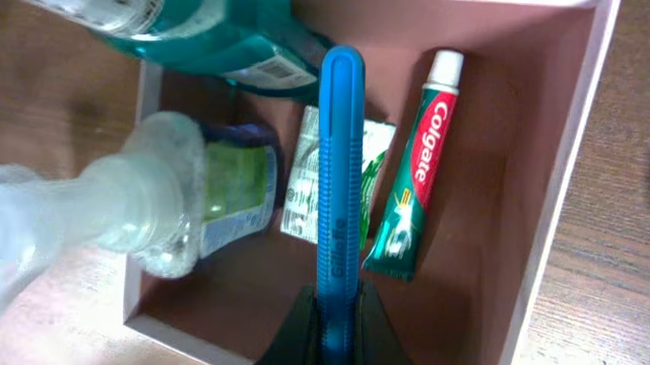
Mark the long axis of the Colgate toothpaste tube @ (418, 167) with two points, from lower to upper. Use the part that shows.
(387, 277) and (452, 50)
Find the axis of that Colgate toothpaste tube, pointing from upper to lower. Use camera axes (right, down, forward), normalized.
(-0.24, 0.96, 0.13)
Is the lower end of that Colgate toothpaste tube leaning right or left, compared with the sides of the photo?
Left.
